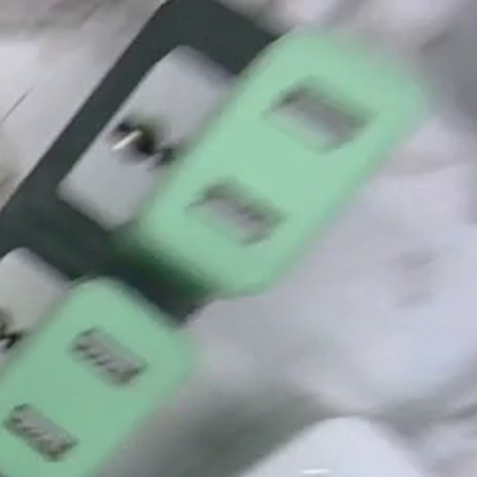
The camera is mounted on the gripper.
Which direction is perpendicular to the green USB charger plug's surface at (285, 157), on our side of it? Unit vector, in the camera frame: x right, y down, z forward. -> (0.08, -0.05, -1.00)
